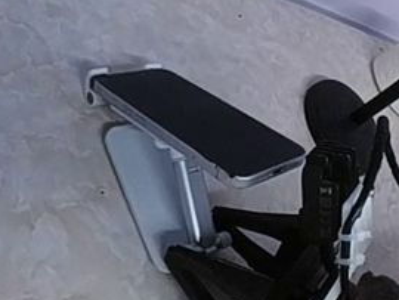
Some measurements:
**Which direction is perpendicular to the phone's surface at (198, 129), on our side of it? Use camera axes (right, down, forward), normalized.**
[0.32, -0.82, -0.48]

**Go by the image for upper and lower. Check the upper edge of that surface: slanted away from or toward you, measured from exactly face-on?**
Away from me.

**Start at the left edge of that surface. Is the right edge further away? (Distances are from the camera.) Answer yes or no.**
Yes.

